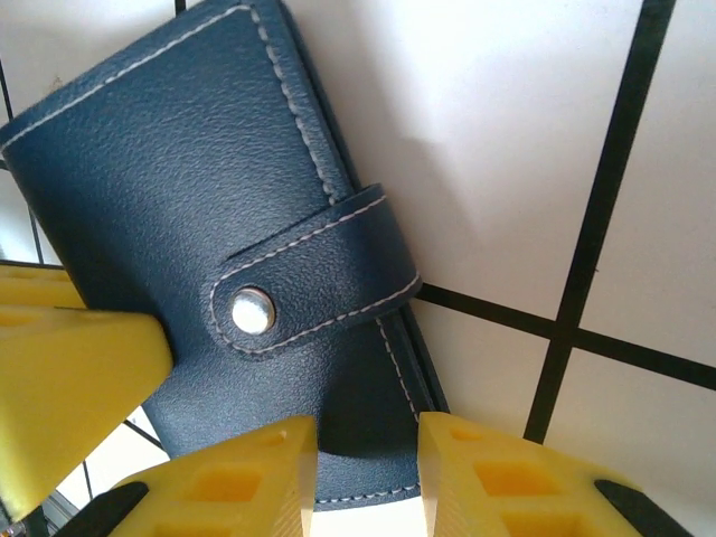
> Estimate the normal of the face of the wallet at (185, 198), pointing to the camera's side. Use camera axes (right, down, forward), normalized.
x=-0.26, y=0.30, z=-0.92
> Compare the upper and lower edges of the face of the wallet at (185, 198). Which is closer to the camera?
The upper edge
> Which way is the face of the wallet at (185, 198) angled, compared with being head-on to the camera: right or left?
Left
